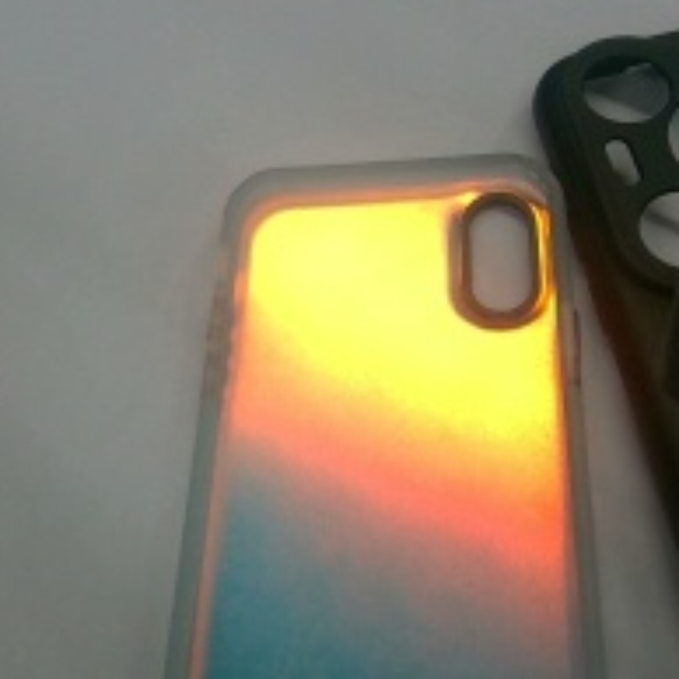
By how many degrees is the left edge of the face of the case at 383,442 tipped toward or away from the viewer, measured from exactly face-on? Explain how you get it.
Normal (right, down, forward): x=-0.15, y=-0.36, z=-0.92
Result: 6 degrees away
